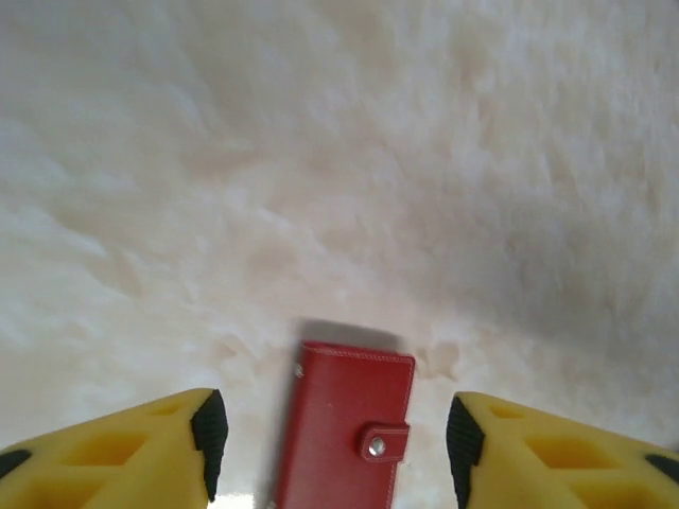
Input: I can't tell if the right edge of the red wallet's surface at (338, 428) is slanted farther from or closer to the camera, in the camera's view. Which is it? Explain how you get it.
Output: Normal (right, down, forward): (0.48, 0.03, -0.88)
Result: farther
